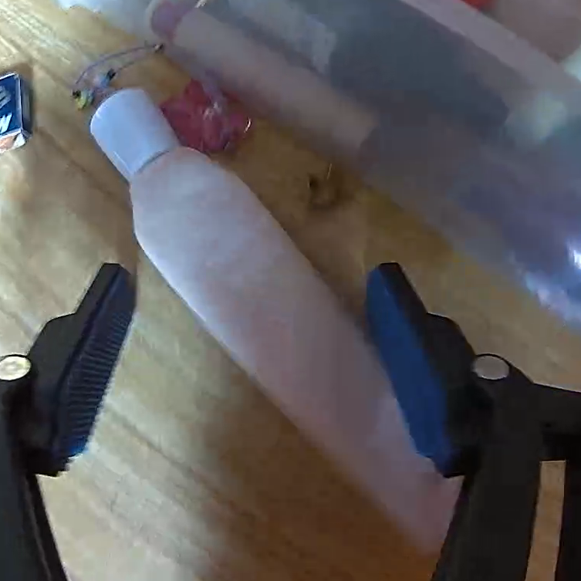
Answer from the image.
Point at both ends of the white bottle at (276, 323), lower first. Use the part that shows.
(452, 535) and (112, 94)
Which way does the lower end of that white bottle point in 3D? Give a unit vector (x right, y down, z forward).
(0.61, 0.79, -0.05)
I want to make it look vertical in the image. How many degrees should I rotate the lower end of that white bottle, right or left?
Turn it 38 deg left
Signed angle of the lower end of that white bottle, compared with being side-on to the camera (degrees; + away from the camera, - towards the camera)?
-1
